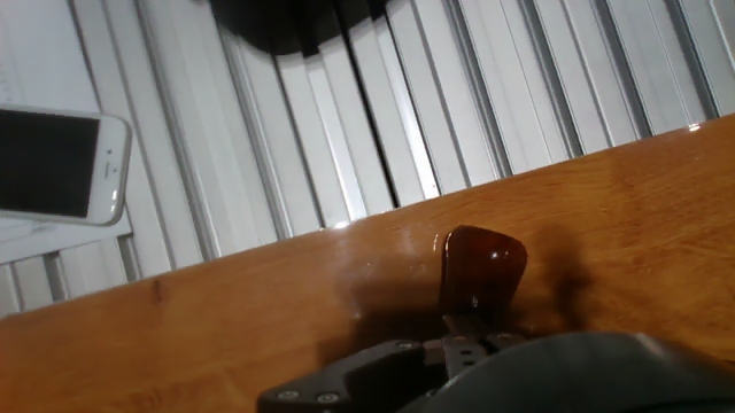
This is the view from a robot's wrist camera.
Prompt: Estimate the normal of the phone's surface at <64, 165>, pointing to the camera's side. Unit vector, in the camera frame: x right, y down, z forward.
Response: x=0.03, y=-0.09, z=-1.00

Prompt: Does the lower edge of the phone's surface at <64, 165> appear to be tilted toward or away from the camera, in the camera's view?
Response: Toward the camera.

